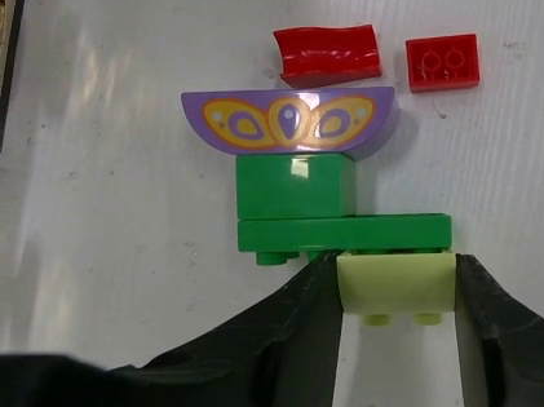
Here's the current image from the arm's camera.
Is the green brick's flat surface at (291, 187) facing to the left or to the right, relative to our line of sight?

Left

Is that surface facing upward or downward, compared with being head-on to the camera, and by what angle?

3° up

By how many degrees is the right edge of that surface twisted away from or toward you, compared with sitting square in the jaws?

1° away

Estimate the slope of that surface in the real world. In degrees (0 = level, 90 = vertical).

3°

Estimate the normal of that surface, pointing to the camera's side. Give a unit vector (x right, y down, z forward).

[-0.26, -0.02, -0.96]

